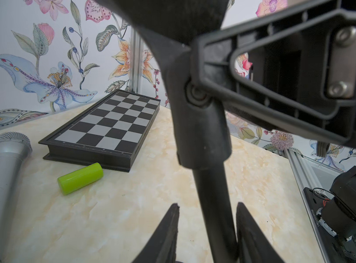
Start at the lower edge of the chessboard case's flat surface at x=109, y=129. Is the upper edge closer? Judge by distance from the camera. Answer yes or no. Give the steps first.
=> Normal (right, down, forward): x=0.19, y=-0.83, z=-0.53
Result: No.
